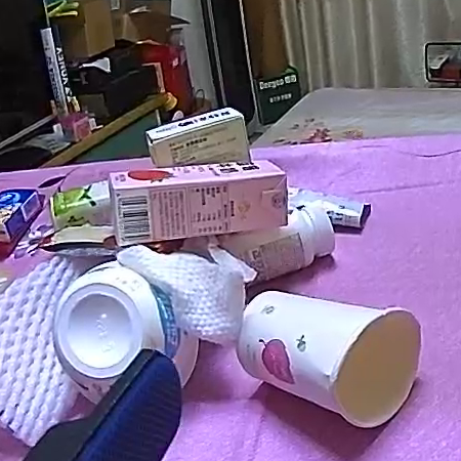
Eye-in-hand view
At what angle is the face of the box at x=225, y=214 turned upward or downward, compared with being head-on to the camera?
11° downward
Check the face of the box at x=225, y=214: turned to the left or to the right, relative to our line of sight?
to the right
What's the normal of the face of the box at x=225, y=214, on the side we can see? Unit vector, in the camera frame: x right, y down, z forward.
x=0.24, y=0.21, z=-0.95
